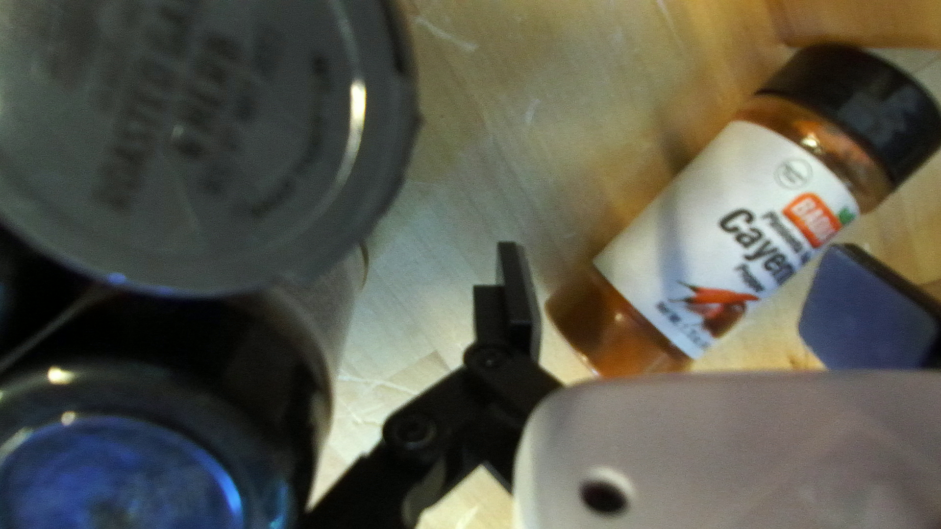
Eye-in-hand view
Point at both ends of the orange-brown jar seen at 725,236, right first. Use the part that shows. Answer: 902,72 and 588,362
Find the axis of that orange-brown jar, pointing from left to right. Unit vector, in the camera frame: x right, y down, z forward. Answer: x=0.68, y=-0.71, z=-0.19
